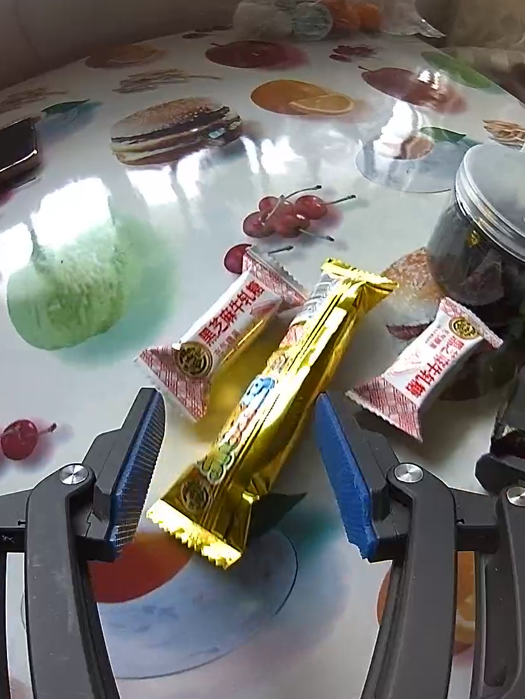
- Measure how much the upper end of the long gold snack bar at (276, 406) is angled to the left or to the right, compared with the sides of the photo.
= Right by 32 degrees
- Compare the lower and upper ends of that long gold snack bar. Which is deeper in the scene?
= Upper
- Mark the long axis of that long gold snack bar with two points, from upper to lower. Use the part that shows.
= (358, 261) and (185, 544)
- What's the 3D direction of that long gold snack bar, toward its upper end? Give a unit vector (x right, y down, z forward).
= x=0.51, y=-0.79, z=0.35
